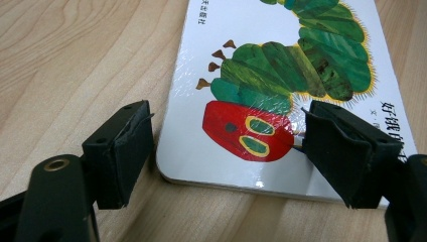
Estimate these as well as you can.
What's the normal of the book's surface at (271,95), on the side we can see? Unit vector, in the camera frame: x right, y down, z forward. [0.10, -0.36, -0.93]
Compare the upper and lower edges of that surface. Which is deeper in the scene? The upper edge
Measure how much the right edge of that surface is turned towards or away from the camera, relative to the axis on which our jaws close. Away from the camera by 6°
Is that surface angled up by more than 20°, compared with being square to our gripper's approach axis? Yes
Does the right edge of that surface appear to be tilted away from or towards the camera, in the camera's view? Away from the camera
